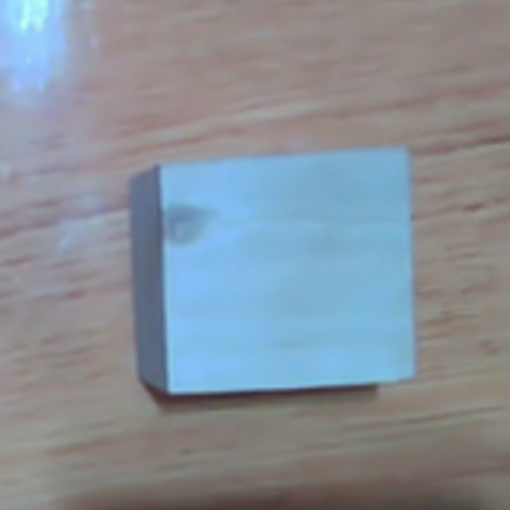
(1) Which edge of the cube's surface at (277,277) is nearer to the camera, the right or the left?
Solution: left
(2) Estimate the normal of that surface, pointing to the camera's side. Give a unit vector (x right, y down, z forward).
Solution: x=0.23, y=-0.01, z=-0.97
